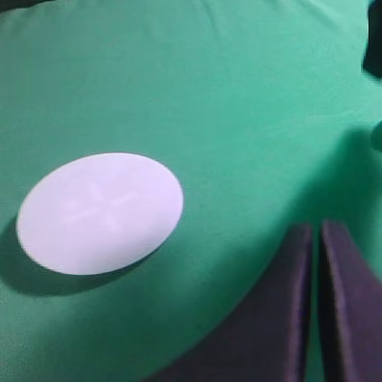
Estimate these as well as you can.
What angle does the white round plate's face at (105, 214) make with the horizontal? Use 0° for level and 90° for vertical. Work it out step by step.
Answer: Normal (right, down, forward): [-0.08, -0.63, -0.77]
Up: [-0.19, -0.65, -0.73]
Result: 7°
